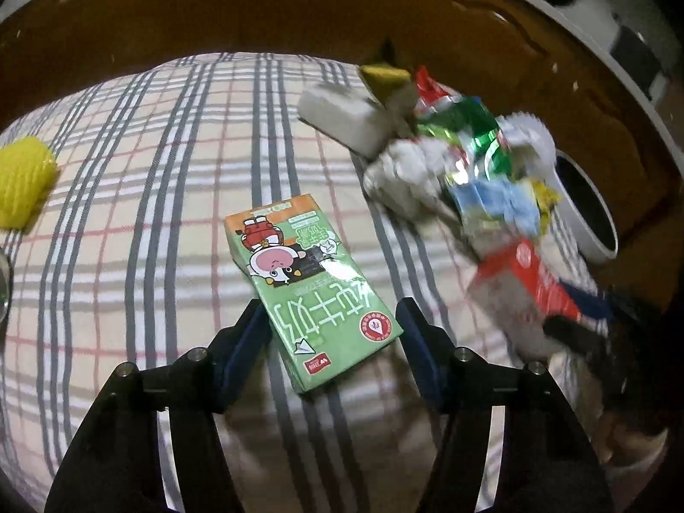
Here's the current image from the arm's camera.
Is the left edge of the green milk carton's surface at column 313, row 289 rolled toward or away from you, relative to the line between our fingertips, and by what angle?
11° toward me
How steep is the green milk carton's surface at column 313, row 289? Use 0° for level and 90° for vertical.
6°
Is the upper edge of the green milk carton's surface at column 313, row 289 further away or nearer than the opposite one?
further away
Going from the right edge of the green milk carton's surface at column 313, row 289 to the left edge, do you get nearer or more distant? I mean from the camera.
nearer
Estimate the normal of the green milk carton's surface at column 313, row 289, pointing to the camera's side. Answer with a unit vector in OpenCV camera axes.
(0.24, -0.53, -0.81)
